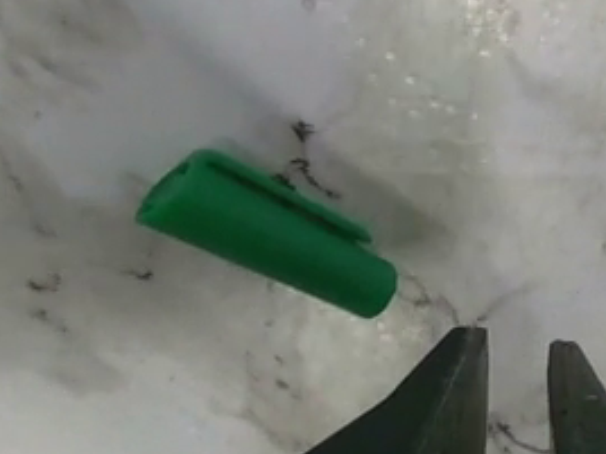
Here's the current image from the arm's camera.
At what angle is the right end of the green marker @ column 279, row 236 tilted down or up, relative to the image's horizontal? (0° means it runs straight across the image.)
Down by 26°

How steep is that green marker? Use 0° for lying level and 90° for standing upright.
5°

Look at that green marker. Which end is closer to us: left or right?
Left

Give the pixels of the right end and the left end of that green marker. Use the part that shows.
column 394, row 292 and column 157, row 175

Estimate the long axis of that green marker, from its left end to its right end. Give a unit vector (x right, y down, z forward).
x=0.79, y=0.41, z=0.45

